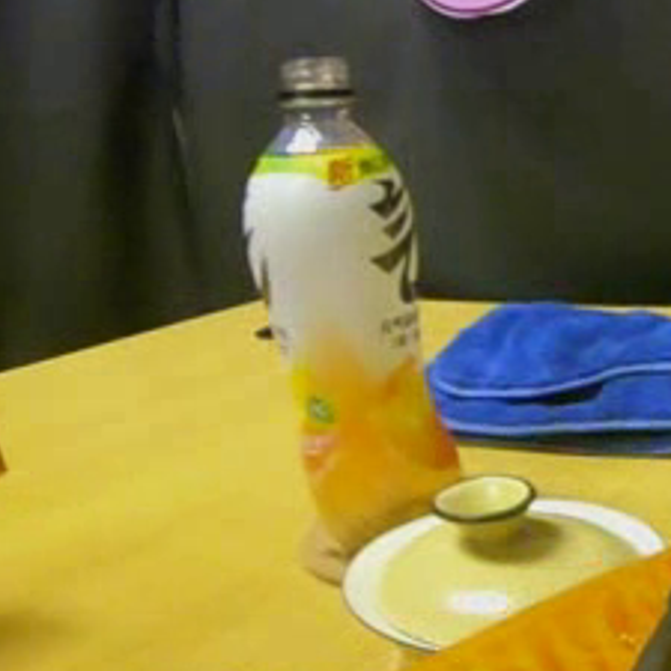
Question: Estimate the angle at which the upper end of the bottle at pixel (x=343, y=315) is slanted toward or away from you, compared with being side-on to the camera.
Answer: Toward by 11 deg

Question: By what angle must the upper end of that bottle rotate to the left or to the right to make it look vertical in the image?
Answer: Turn it right by 11 deg

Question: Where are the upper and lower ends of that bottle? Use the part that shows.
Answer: (x=313, y=57) and (x=413, y=567)

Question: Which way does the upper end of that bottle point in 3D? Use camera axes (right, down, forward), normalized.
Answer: x=-0.16, y=-0.97, z=-0.19

